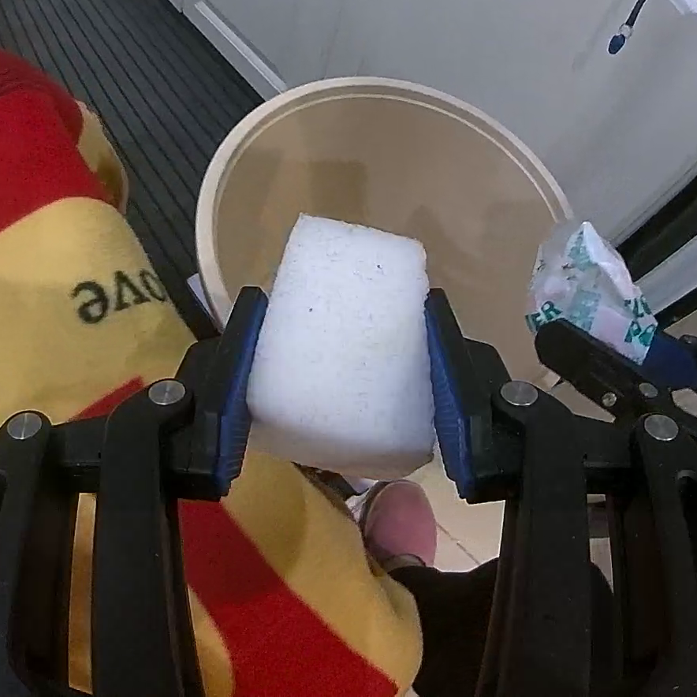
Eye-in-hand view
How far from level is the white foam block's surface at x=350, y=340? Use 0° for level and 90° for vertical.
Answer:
8°
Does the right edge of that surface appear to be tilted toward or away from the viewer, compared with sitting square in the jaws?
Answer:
Away
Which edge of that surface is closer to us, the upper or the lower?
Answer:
The lower edge
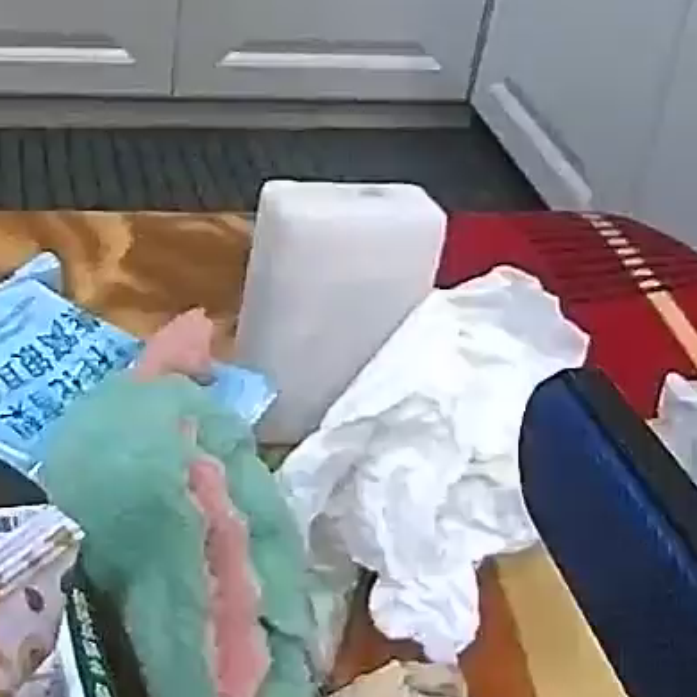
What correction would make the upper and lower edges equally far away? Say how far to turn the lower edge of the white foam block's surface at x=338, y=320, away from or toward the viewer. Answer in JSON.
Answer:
{"turn": "toward", "degrees": 32}
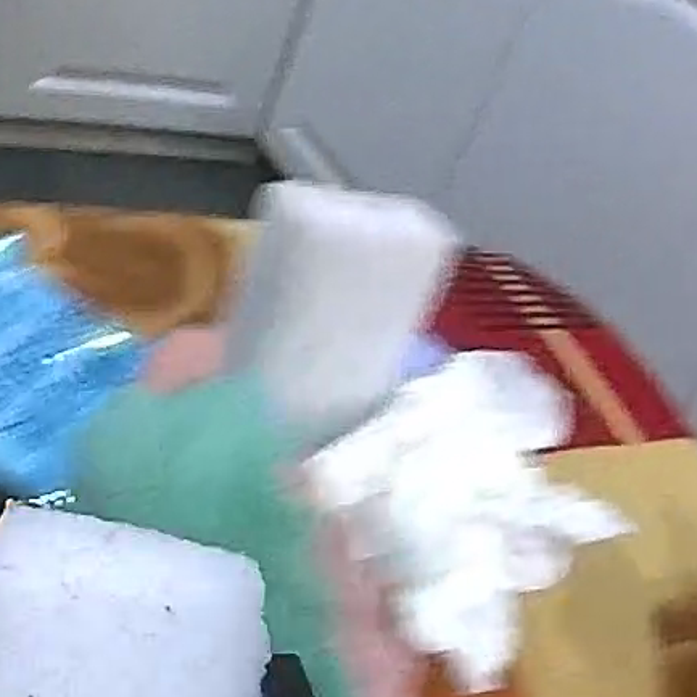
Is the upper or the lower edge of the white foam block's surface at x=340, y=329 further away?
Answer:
The lower edge
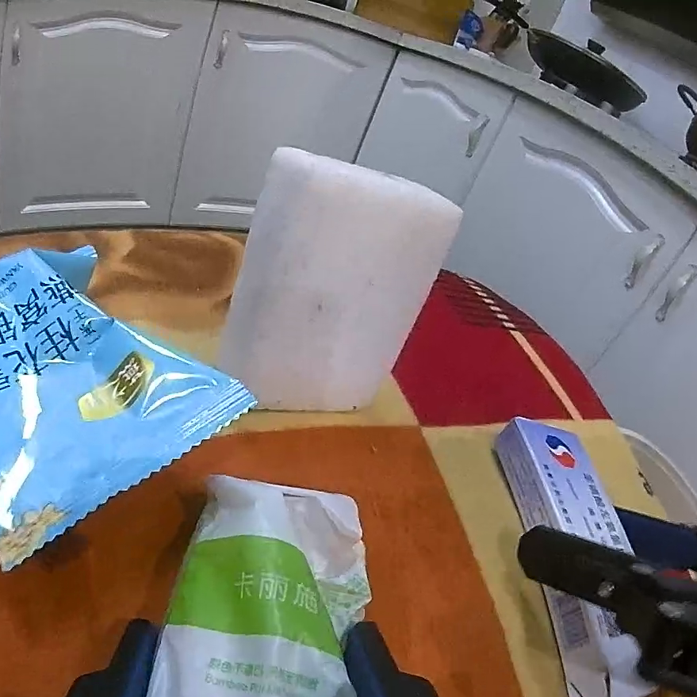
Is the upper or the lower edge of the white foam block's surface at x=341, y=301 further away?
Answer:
The lower edge
